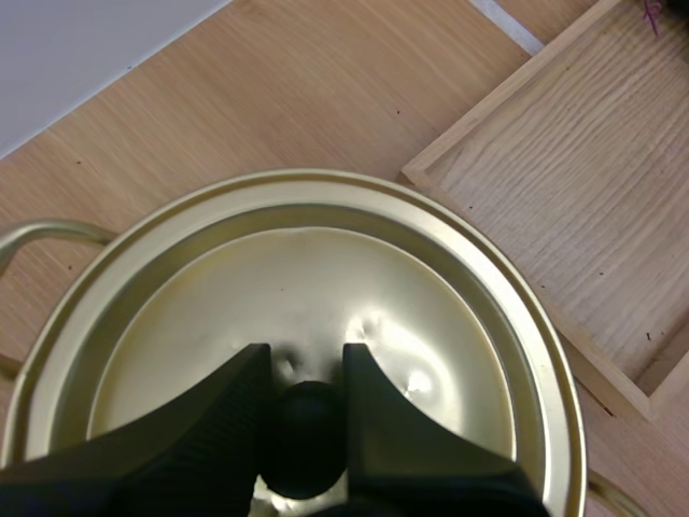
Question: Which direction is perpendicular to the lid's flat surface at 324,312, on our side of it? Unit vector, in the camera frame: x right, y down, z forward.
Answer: (0.03, -0.16, -0.99)

